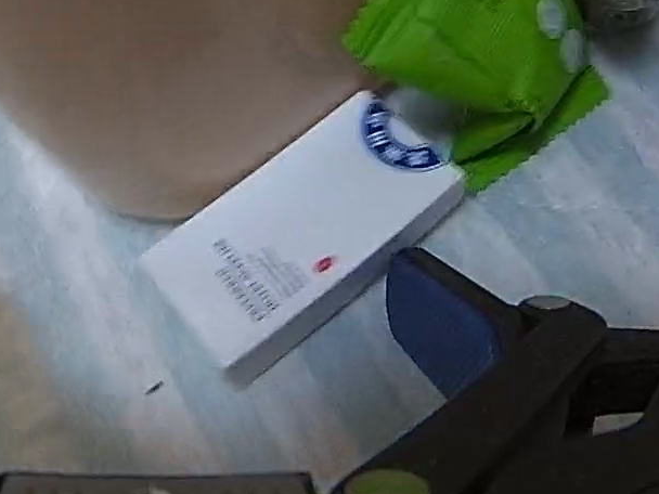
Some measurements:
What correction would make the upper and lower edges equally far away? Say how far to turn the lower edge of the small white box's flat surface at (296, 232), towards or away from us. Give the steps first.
Normal (right, down, forward): [-0.11, -0.35, -0.93]
Result: Turn it 22° away from us

